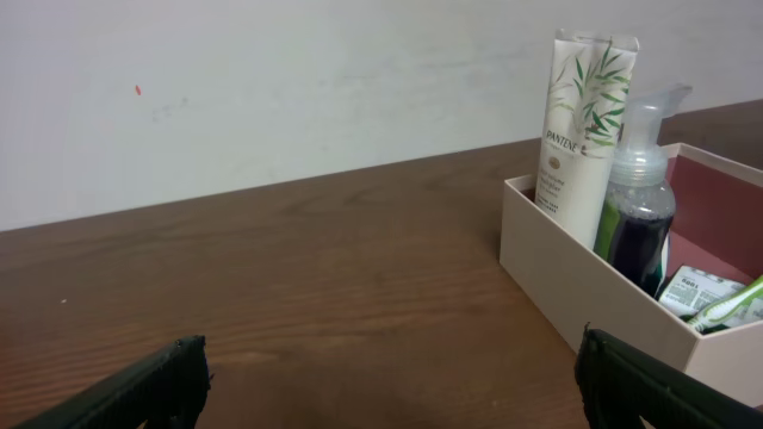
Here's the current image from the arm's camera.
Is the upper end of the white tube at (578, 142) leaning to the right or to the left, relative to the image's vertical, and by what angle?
To the right by 8°
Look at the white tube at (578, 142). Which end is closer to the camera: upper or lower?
The upper end
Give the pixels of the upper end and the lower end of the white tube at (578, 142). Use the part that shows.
(595, 28) and (563, 244)
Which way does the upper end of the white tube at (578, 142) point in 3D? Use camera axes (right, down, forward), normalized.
x=-0.06, y=-0.91, z=-0.41
